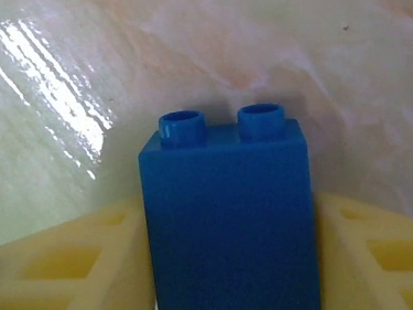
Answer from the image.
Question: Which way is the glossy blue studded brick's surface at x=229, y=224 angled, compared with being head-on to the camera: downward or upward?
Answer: down

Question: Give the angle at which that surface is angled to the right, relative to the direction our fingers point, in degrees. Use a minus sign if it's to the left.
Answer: -2

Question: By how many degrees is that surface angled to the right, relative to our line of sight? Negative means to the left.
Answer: -2

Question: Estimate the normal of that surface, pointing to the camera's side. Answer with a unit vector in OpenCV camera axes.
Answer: [-0.09, 0.31, -0.95]

